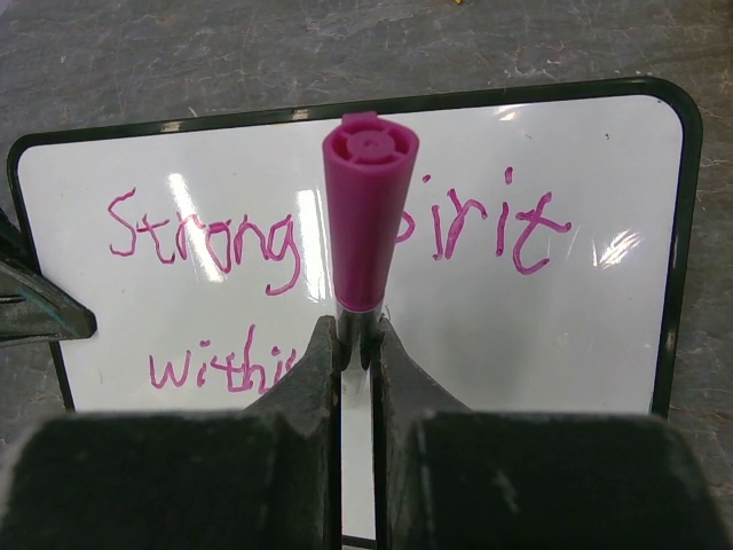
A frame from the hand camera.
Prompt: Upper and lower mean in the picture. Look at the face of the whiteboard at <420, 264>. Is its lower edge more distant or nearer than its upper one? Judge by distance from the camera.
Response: More distant

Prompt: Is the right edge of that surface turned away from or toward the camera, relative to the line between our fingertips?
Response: Toward

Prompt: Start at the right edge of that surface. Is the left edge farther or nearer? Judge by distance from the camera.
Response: Farther

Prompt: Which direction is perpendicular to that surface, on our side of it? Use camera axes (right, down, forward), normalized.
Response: (-0.26, 0.24, -0.94)

